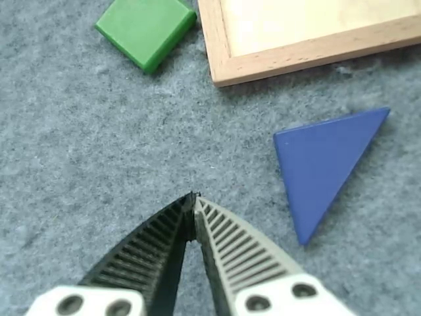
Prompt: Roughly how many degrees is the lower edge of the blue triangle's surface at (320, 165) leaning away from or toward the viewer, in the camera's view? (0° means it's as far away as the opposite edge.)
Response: toward by 1 degree

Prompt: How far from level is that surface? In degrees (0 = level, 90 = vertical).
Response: 2 degrees

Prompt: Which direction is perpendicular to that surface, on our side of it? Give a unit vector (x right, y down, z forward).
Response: x=-0.15, y=-0.05, z=-0.99

